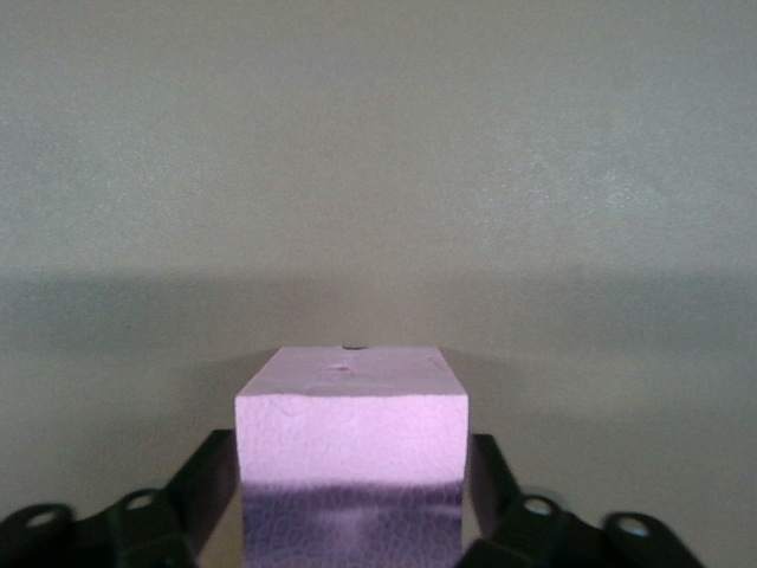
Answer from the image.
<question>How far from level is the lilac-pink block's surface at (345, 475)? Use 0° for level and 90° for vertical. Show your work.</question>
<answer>Normal (right, down, forward): [0.09, 0.06, -0.99]
Up: [0.01, 0.08, -1.00]
Result: 5 degrees.</answer>
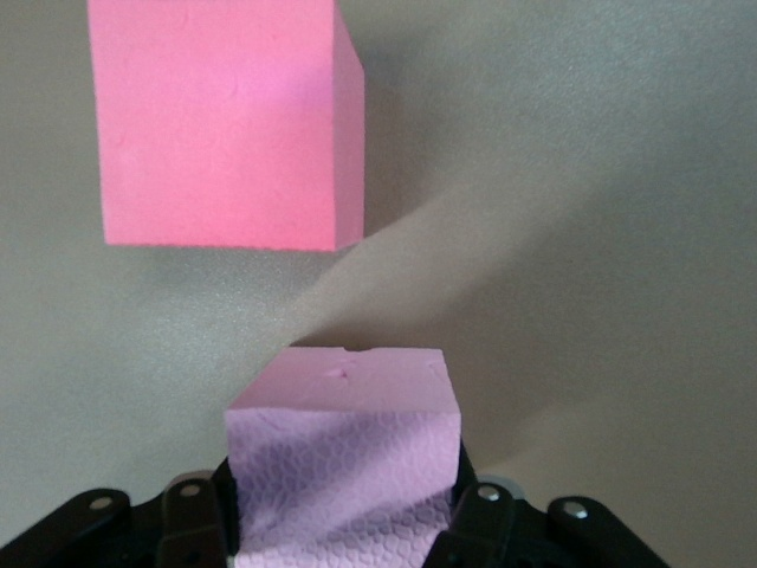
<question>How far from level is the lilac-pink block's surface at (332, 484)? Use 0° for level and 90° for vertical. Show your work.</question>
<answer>Normal (right, down, forward): [-0.03, 0.14, -0.99]
Up: [-0.08, 0.13, -0.99]
Result: 3 degrees.</answer>
